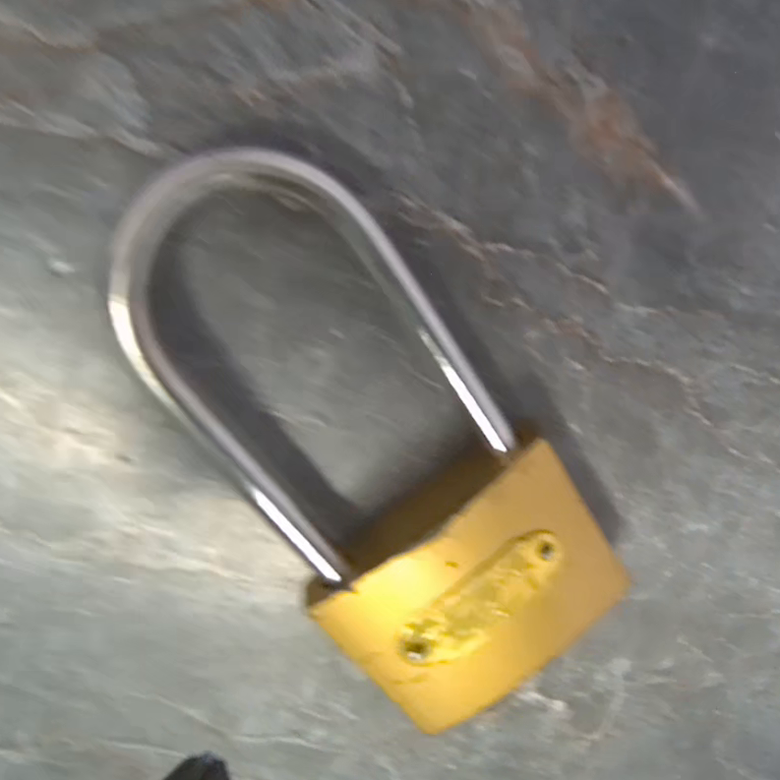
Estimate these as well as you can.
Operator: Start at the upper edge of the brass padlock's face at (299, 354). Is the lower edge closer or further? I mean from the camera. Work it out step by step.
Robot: Normal (right, down, forward): x=0.15, y=0.37, z=-0.91
Result: further
